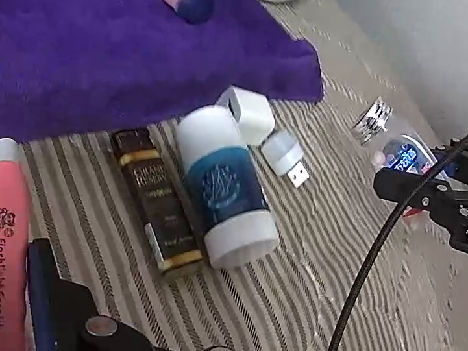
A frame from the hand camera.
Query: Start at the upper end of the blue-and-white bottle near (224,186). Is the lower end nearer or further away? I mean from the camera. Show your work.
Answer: Ends: lower (246,264); upper (196,109)
Axis, upper to lower (right, down, forward): x=0.33, y=0.85, z=-0.41
Result: Nearer.
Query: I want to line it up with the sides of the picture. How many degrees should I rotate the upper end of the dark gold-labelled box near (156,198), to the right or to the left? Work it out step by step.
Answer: Ends: upper (124,127); lower (185,269)
Result: Turn it 23 degrees right.
